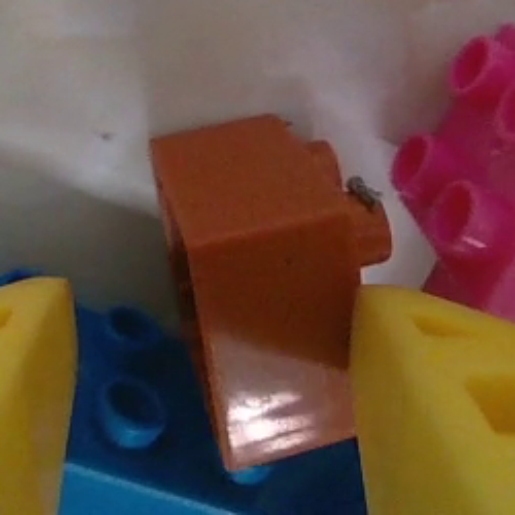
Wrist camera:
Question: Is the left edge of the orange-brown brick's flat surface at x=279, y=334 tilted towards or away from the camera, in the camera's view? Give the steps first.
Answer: Normal (right, down, forward): x=0.19, y=0.40, z=-0.90
Result: towards the camera

